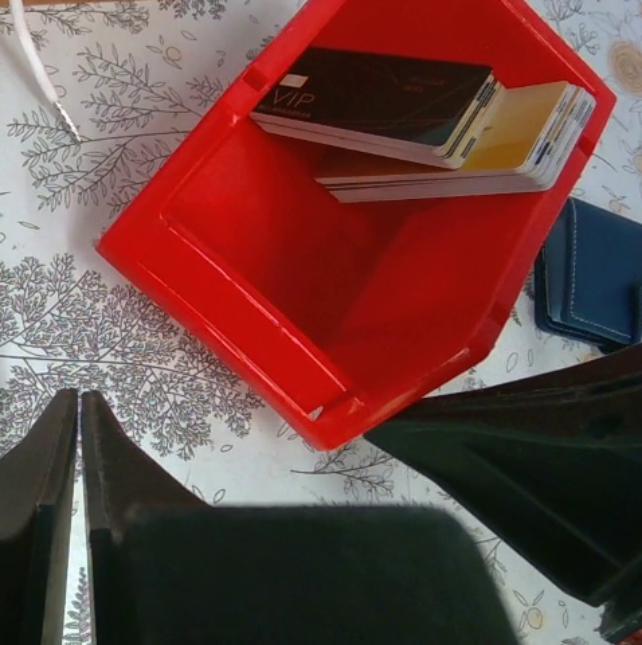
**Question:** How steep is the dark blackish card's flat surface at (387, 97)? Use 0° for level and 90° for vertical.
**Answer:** 39°

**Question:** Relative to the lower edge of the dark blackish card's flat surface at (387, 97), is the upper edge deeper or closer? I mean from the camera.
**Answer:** Deeper

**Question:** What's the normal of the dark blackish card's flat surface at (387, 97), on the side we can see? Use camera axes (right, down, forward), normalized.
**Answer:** (0.00, -0.47, -0.88)

